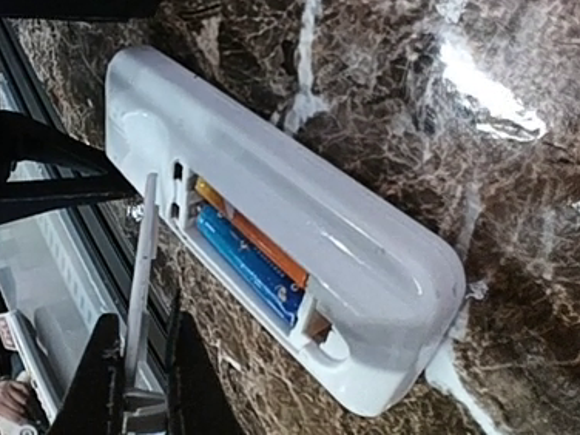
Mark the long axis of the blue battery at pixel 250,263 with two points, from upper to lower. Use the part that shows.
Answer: 198,211 and 302,315
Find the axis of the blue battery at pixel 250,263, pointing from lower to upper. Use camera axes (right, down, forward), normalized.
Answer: [-0.63, -0.53, 0.57]
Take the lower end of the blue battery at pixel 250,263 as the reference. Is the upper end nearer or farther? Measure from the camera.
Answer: farther
